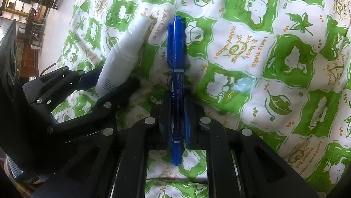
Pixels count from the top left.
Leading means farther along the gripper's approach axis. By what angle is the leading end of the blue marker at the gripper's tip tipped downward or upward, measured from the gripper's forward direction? upward by 67 deg
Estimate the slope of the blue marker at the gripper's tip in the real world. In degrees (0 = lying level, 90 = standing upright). 3 deg
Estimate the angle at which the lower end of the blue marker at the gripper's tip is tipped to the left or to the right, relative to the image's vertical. to the right by 1 deg
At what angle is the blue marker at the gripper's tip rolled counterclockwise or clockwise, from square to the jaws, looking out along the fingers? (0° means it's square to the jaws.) counterclockwise by 1 deg
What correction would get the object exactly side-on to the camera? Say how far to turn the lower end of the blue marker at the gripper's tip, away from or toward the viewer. turn it toward the viewer by 6 deg
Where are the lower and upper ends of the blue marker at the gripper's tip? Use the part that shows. 177,165 and 176,16
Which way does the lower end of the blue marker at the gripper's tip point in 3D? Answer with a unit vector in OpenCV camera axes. [0.01, 0.99, 0.14]
